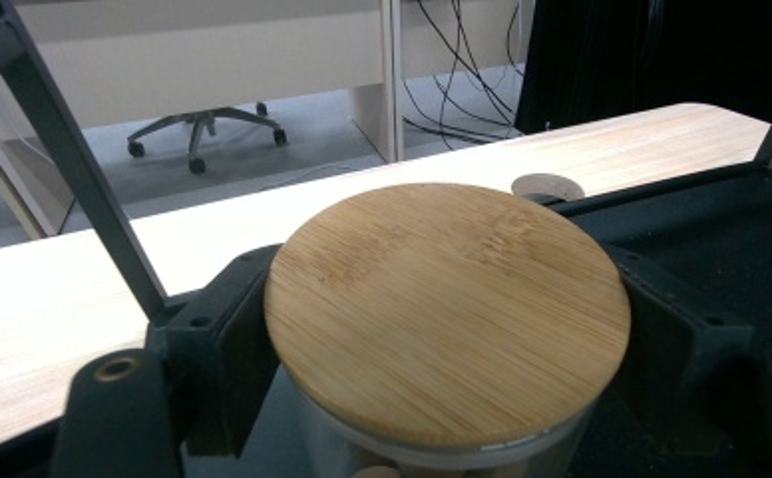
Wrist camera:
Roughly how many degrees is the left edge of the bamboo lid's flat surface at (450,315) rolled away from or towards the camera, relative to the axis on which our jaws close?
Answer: 1° towards the camera.
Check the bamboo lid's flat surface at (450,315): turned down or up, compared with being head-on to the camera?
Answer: Up.
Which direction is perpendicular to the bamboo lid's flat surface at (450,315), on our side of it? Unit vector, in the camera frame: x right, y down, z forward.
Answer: (-0.01, -0.76, -0.65)
